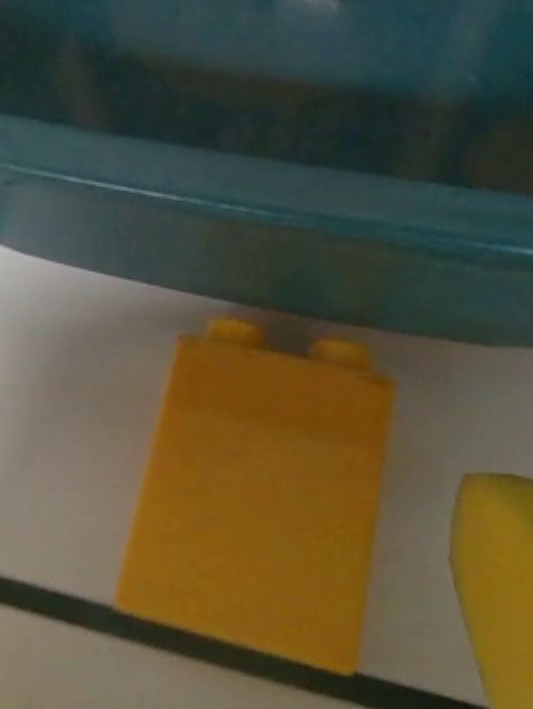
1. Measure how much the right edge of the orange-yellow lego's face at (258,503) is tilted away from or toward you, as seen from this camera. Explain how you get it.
Normal (right, down, forward): [-0.01, -0.25, -0.97]
Result: Toward by 1°.
